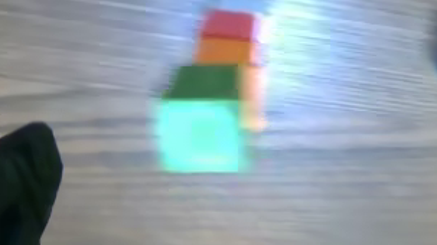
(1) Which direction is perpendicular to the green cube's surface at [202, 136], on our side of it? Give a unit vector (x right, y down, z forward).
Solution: [-0.19, 0.43, -0.88]
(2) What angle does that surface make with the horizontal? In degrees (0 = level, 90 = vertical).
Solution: 7 degrees
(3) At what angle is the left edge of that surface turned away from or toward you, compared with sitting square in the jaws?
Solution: Away from me by 3 degrees
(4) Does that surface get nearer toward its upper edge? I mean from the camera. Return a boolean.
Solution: True
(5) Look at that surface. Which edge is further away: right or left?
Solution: The left edge
